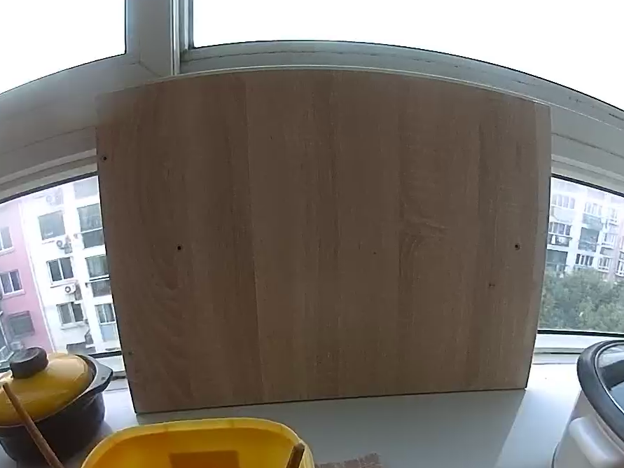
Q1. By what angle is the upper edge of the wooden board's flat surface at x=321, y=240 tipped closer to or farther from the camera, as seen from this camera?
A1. 5 deg closer.

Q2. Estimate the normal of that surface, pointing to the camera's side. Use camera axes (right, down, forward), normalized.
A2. (0.11, 0.08, -0.99)

